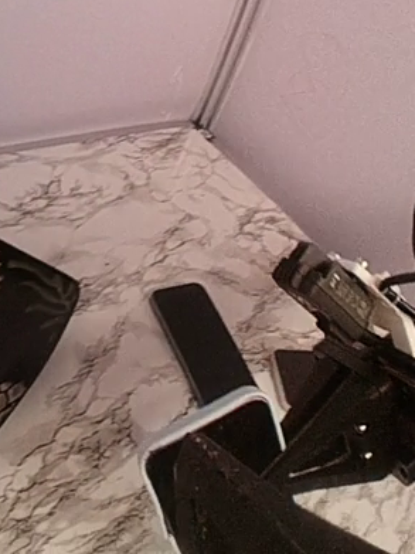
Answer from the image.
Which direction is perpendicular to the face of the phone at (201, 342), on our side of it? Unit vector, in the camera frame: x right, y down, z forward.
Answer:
[0.43, -0.62, -0.66]
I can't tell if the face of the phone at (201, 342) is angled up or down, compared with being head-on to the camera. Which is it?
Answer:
up
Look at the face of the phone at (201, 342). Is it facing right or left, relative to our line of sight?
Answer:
right
